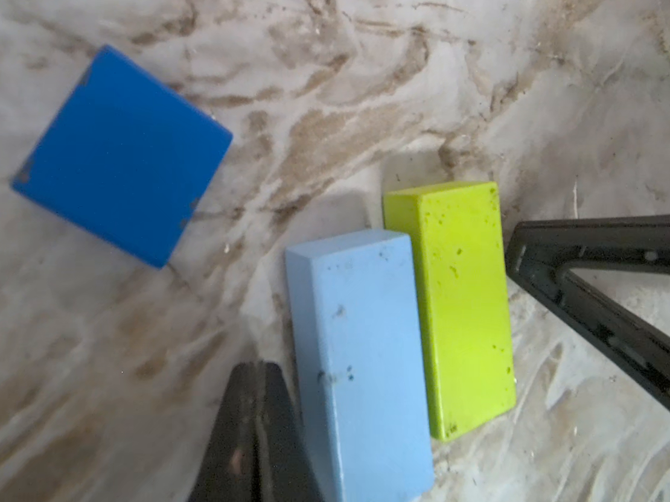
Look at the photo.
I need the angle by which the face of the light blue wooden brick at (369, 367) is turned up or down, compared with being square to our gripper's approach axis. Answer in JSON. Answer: {"direction": "up", "degrees": 28}
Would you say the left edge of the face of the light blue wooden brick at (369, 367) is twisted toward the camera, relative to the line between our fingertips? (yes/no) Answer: Yes.
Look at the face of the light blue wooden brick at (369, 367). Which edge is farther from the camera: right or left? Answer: The right edge.
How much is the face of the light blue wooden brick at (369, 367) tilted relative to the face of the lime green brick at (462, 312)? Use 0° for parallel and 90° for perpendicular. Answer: 1 deg.
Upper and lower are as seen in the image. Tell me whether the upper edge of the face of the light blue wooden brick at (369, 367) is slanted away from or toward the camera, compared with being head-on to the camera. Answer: Toward.
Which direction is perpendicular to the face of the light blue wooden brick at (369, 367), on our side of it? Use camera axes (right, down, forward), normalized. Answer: [0.54, 0.16, -0.82]
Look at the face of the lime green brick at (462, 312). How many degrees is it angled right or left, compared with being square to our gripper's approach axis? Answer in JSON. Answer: {"direction": "right", "degrees": 24}
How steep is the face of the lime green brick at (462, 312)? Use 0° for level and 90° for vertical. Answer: 1 deg.
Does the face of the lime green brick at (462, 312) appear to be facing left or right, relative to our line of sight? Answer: Right.
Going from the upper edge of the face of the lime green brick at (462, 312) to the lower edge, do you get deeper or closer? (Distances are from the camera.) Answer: Deeper.
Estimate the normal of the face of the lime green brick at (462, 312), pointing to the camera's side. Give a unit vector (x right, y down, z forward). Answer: [0.53, 0.15, -0.83]
